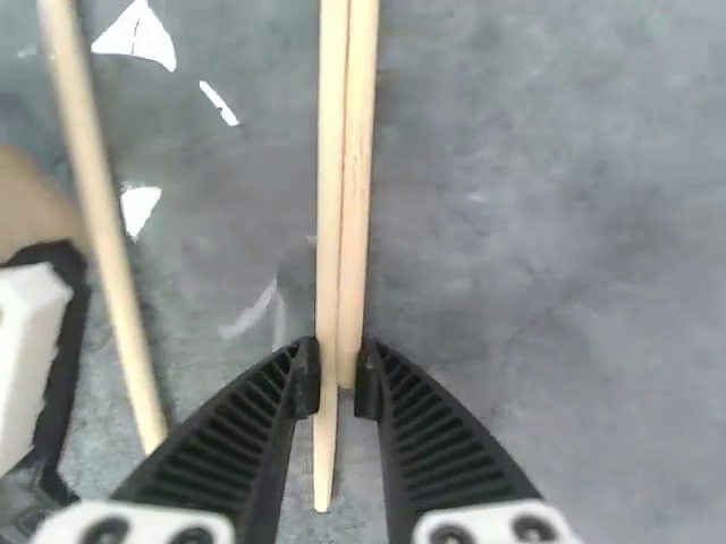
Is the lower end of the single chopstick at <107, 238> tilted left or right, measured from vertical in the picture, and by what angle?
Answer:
right by 12 degrees
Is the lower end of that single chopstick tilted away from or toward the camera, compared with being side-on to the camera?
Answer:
away
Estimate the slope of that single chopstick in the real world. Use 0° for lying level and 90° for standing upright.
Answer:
1 degree
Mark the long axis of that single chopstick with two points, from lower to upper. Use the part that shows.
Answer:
<155, 451> and <55, 0>
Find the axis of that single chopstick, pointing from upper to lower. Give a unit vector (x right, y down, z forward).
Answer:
(0.08, 0.96, 0.27)
